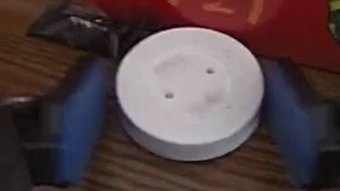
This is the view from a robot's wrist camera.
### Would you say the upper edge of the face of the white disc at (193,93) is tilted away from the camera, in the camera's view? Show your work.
Normal (right, down, forward): x=-0.01, y=-0.56, z=-0.83
Result: yes

